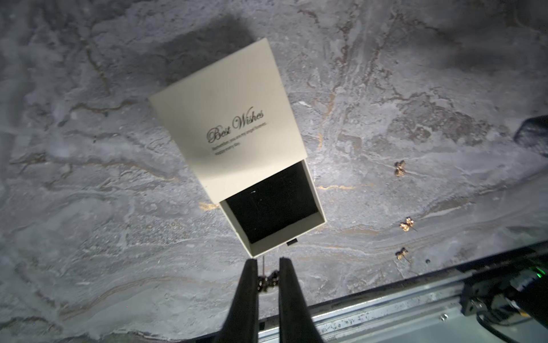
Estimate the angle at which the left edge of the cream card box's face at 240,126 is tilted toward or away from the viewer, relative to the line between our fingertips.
toward by 9 degrees

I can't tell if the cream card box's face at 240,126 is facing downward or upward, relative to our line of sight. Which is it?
down

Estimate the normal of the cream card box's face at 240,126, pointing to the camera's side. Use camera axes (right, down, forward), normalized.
(0.18, 0.38, -0.91)

